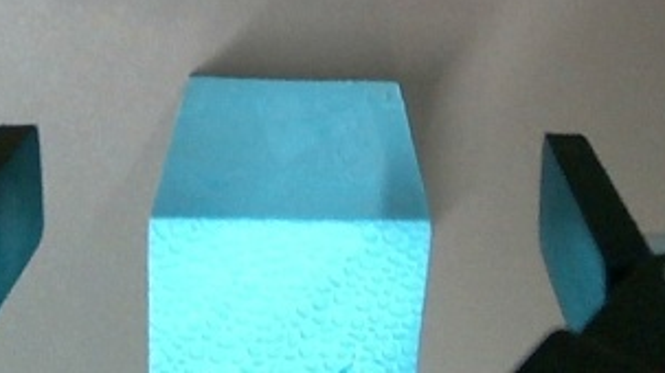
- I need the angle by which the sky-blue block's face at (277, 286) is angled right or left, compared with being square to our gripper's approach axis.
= 3° right.
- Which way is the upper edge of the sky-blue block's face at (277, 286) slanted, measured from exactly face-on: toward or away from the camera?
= Toward.
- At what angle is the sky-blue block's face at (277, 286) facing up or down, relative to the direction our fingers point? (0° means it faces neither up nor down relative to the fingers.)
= 6° down.
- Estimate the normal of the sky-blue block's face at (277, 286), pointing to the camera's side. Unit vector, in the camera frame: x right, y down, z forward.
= x=0.04, y=0.53, z=-0.84
